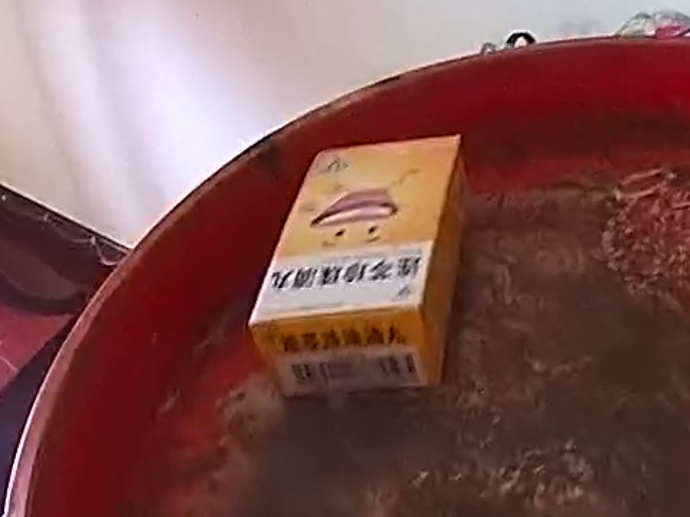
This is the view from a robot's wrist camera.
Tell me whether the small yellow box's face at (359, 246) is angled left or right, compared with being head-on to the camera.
Left

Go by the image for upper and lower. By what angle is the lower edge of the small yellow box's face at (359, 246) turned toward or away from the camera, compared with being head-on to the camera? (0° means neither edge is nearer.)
54 degrees toward the camera

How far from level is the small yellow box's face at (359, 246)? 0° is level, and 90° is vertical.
0 degrees

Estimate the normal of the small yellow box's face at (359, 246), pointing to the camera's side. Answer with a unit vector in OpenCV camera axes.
(-0.25, -0.78, -0.58)

